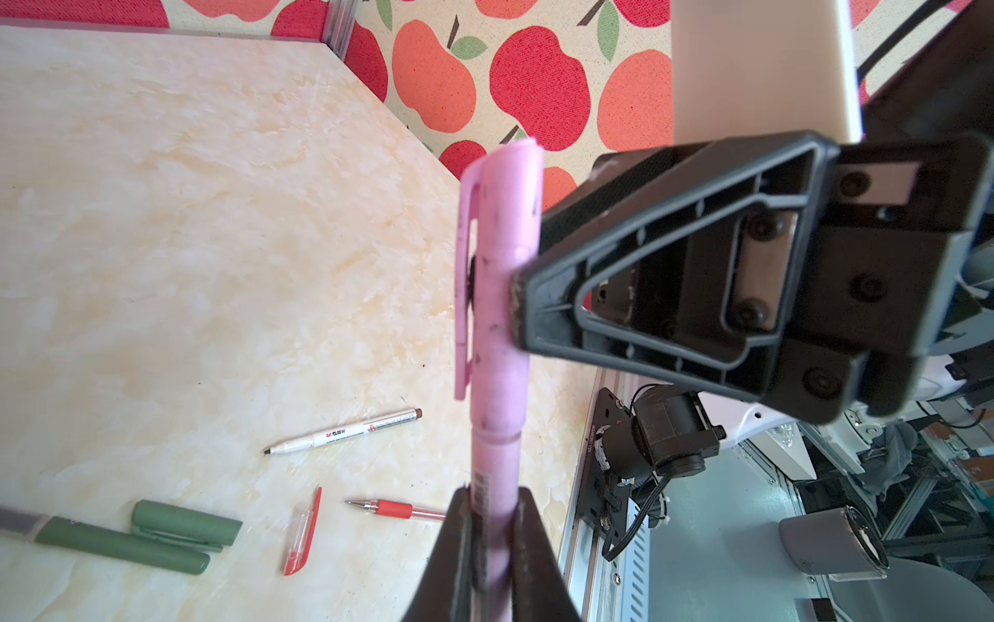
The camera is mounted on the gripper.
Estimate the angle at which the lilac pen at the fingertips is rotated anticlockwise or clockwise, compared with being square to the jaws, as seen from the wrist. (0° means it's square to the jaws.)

2 degrees clockwise

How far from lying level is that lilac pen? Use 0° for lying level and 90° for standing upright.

42 degrees

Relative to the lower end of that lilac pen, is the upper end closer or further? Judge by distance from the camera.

closer

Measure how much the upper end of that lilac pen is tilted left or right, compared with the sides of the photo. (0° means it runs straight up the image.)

2 degrees right

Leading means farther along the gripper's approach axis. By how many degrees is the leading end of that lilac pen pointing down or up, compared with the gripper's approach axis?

75 degrees up

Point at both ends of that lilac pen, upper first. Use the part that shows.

(503, 137) and (488, 621)

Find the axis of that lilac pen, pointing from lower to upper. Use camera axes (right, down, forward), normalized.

[0.03, -0.98, -0.21]

